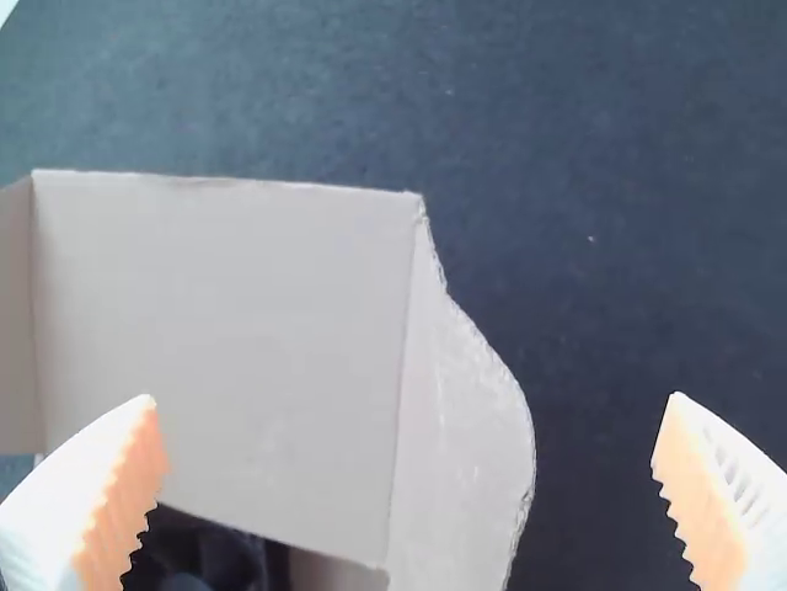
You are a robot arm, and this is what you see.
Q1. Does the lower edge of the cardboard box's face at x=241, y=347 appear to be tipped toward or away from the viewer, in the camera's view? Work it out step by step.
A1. Normal (right, down, forward): x=-0.30, y=0.16, z=-0.94
Result: Away

